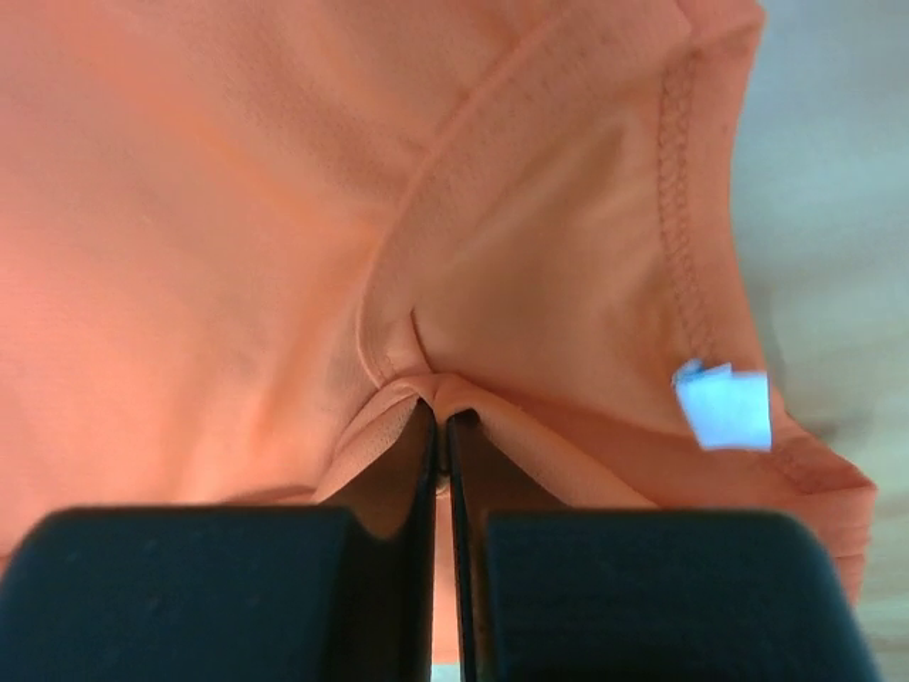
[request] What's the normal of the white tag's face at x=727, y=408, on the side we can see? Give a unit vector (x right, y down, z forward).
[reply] (-0.08, 0.59, -0.80)
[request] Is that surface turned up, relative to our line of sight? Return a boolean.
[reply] false
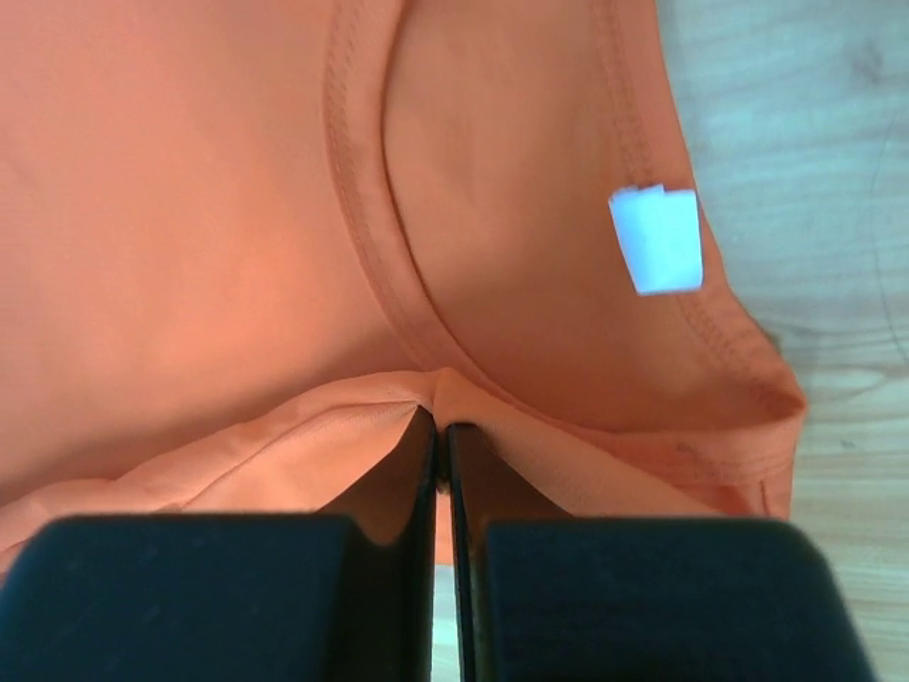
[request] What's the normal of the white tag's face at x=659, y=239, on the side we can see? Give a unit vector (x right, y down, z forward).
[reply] (-0.25, 0.58, -0.78)
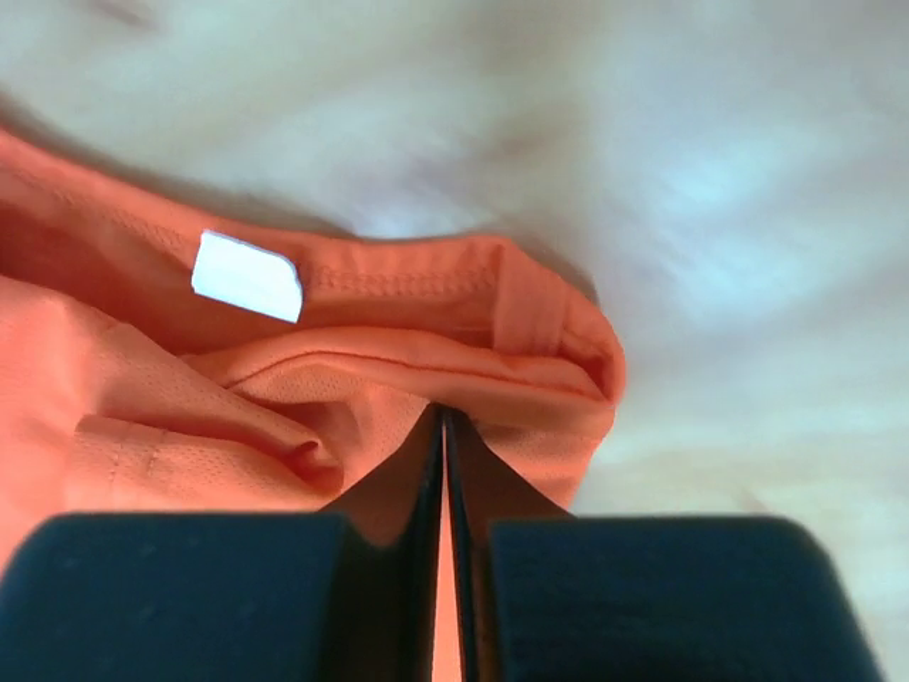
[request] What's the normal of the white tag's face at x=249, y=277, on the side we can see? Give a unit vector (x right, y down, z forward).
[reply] (-0.13, 0.39, -0.91)
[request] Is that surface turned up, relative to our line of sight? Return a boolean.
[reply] false
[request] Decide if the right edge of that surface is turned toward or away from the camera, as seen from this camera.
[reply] toward
